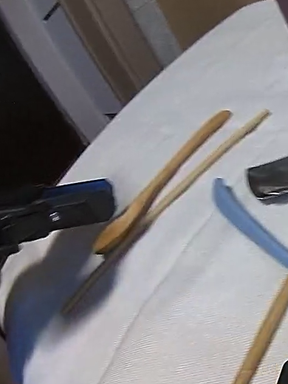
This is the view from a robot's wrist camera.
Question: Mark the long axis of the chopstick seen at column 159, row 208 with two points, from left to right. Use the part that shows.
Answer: column 64, row 315 and column 268, row 111

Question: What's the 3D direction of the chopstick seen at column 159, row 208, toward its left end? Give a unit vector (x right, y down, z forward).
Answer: x=-0.74, y=0.67, z=0.06

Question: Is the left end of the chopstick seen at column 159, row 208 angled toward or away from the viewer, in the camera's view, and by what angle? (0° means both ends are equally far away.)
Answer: 4° away.

